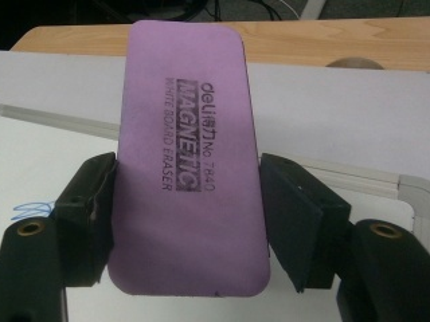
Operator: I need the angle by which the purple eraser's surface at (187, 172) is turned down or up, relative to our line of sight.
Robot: 16° up
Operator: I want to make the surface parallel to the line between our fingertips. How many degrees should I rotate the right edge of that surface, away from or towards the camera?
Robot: 0°
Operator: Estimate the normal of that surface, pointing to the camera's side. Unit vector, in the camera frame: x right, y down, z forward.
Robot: [0.19, -0.32, -0.93]
